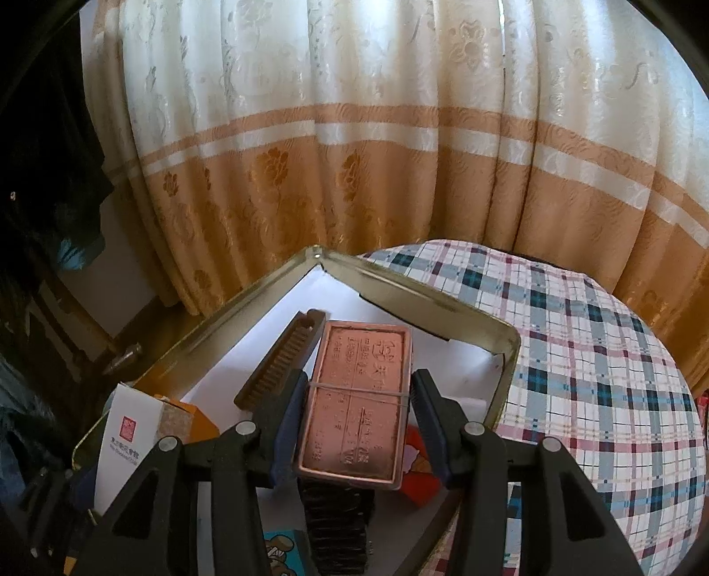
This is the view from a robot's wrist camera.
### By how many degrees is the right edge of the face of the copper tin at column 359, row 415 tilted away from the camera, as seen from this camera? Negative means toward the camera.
-2

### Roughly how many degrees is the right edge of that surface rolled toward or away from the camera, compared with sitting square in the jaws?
3 degrees toward

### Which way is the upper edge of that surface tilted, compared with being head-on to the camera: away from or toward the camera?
away

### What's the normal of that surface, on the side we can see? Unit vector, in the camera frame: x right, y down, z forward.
[-0.06, -0.64, -0.77]

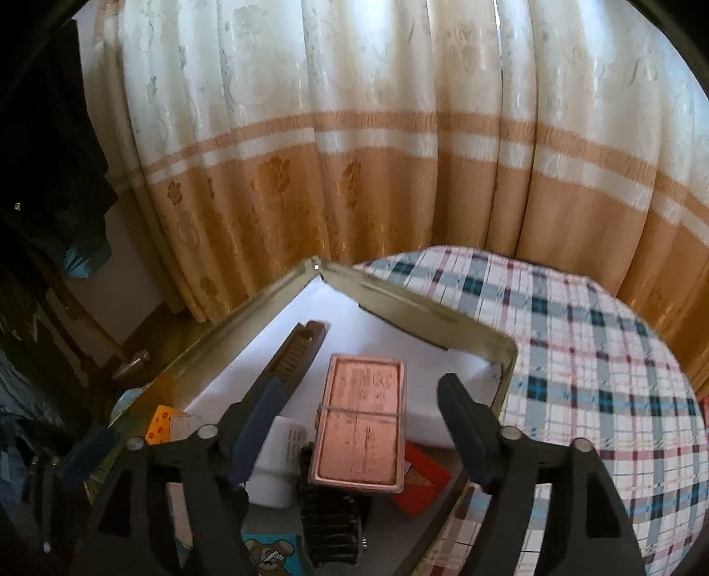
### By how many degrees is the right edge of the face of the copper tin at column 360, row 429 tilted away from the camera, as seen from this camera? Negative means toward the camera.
0

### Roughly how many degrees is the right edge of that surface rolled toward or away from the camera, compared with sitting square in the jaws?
1 degree toward

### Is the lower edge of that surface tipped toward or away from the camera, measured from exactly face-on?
toward

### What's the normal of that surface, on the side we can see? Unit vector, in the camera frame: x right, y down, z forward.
[-0.01, -0.76, -0.65]

